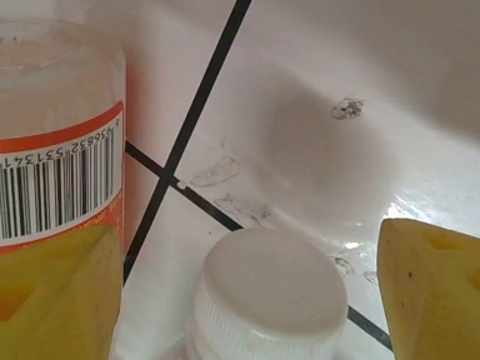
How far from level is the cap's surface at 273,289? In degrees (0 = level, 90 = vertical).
87°
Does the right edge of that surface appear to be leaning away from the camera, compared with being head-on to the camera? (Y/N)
Y
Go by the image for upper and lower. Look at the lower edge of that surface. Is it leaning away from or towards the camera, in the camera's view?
towards the camera
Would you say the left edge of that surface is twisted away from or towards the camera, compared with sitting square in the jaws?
towards the camera
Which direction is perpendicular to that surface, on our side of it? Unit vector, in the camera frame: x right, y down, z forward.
(0.16, -0.82, -0.55)
